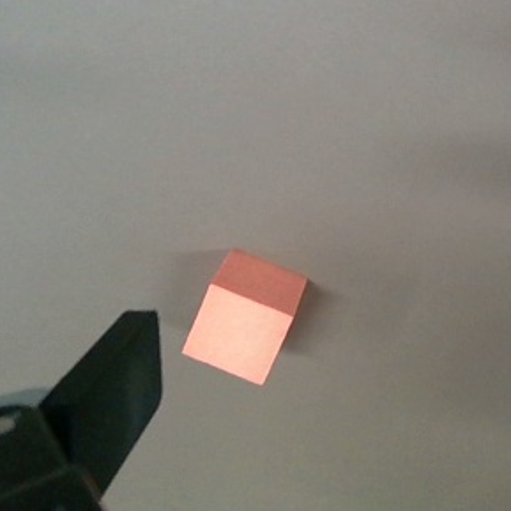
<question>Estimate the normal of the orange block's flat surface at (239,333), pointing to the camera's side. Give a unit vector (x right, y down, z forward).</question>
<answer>[-0.22, 0.42, -0.88]</answer>
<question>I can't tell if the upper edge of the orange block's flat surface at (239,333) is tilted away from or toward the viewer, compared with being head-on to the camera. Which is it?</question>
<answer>Toward</answer>
